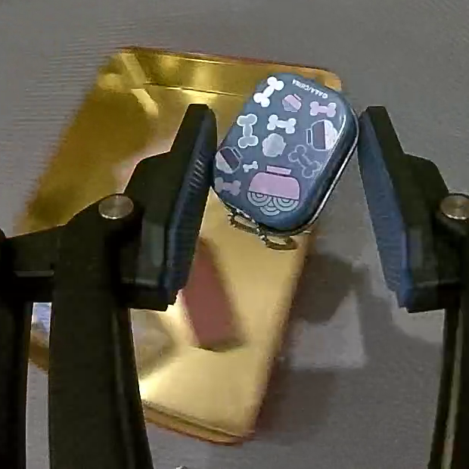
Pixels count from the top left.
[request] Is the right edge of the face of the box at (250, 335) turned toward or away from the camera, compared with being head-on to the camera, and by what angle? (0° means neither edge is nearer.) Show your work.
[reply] Normal (right, down, forward): [-0.23, -0.32, -0.92]
Result: 12 degrees toward
